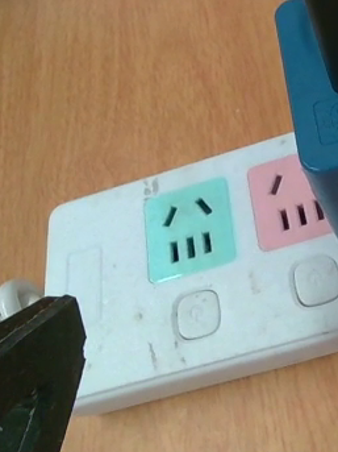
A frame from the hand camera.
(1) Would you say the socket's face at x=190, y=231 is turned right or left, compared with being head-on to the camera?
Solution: Left.
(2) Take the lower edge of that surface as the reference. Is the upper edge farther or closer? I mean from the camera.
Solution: Farther.
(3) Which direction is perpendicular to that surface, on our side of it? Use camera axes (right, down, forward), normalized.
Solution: [-0.45, -0.34, -0.83]
